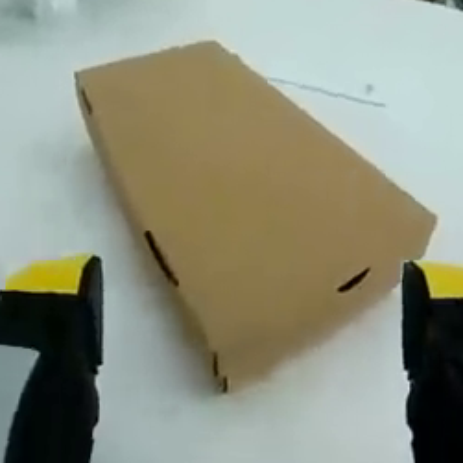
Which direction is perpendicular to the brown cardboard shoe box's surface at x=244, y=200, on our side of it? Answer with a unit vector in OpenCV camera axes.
[0.02, -0.63, -0.78]
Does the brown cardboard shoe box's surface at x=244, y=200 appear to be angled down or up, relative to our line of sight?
Up.
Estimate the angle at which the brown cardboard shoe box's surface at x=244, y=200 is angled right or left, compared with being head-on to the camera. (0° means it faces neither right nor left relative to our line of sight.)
4 deg right.
